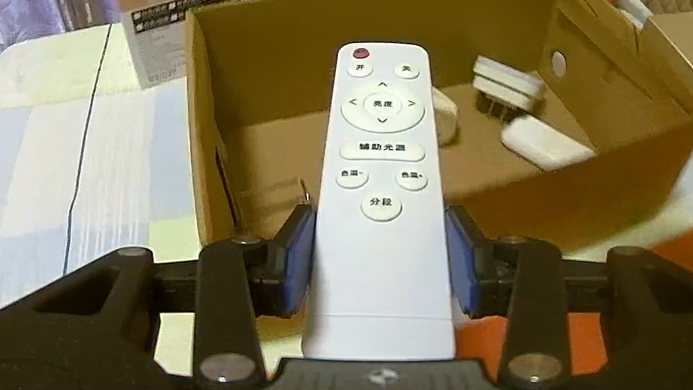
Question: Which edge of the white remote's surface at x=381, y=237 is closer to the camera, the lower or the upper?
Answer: lower

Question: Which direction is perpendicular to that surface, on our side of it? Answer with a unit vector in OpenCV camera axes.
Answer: [-0.02, -0.64, -0.77]

